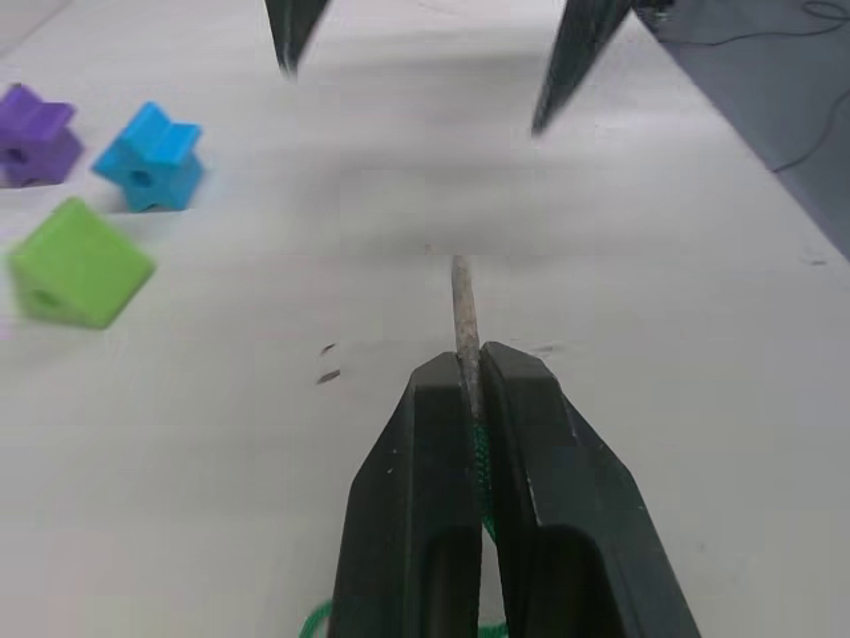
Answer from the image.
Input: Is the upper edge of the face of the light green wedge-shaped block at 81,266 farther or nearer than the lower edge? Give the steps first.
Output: Normal (right, down, forward): (0.80, -0.10, -0.60)
Result: Farther
